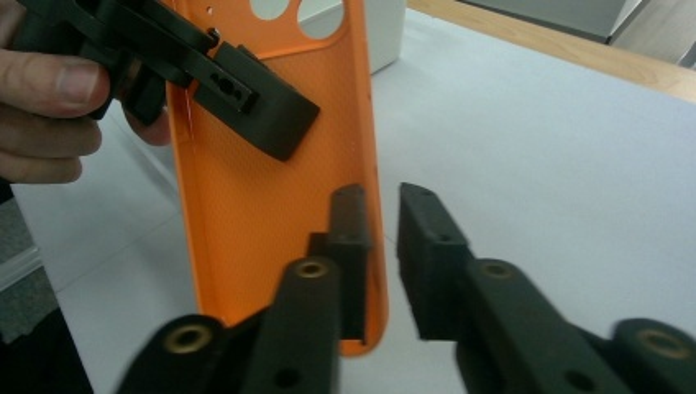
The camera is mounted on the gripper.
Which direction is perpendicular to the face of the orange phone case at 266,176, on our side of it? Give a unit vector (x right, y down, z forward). [-0.24, 0.17, -0.96]
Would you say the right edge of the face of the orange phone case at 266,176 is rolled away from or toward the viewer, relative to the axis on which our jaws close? toward
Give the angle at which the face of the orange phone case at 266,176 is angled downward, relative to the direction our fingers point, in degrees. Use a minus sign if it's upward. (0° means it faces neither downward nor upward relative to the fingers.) -7
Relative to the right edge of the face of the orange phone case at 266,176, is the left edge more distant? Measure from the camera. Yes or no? yes
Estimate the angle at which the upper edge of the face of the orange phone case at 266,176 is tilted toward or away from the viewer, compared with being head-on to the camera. 7 degrees toward
